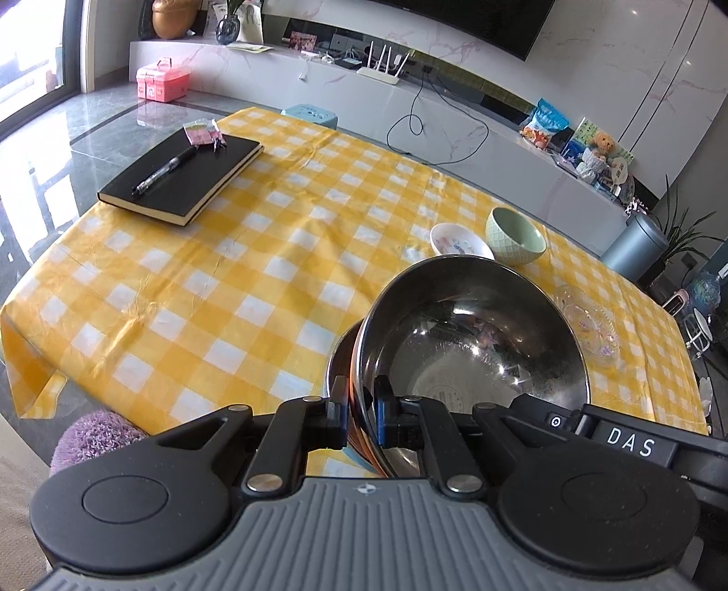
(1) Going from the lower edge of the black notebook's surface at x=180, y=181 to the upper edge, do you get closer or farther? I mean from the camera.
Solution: Farther.
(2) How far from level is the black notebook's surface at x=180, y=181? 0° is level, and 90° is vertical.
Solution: 2°.
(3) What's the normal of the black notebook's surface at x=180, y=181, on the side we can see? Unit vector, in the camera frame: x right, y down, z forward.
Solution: x=0.31, y=-0.61, z=-0.73
